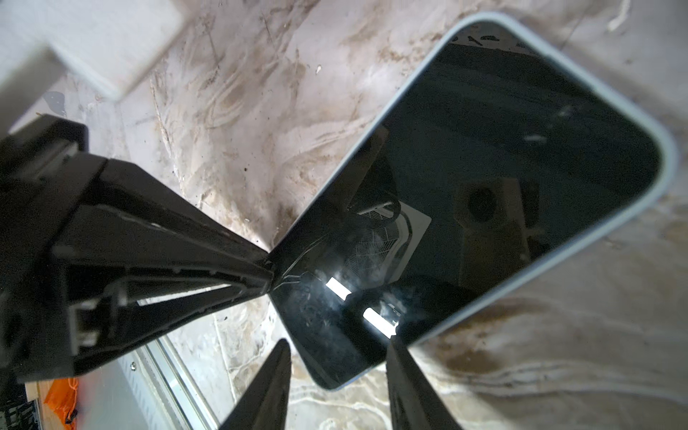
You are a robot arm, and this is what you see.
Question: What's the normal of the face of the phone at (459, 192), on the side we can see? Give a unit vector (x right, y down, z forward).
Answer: [-0.51, 0.06, -0.86]

